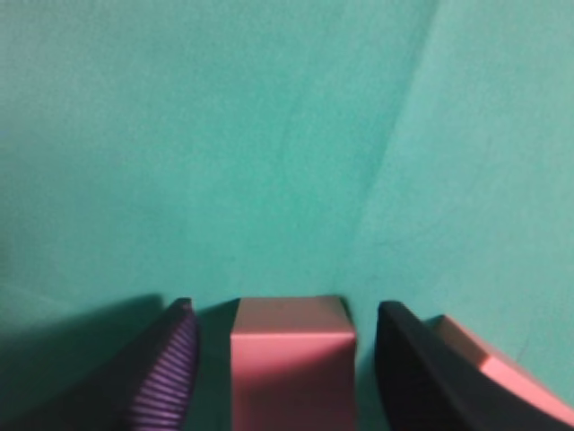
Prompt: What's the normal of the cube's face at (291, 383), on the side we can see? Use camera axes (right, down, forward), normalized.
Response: (0.00, 0.11, -0.99)

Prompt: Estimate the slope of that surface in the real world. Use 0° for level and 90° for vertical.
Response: 2°.

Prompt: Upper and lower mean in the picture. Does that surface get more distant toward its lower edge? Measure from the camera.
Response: Yes.

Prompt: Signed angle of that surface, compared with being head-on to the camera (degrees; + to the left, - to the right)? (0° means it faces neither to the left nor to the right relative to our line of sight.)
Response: -1

